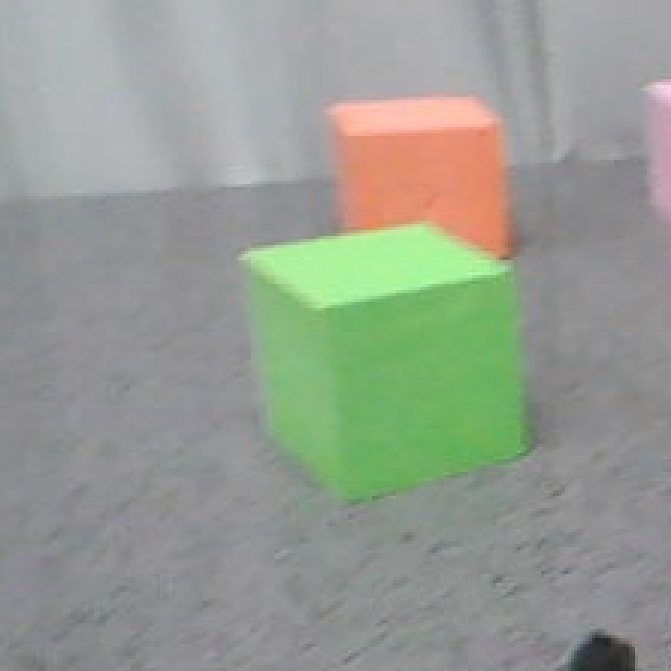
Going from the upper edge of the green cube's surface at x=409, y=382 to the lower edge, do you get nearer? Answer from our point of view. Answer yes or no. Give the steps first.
Normal (right, down, forward): (0.37, 0.28, -0.88)
Result: No
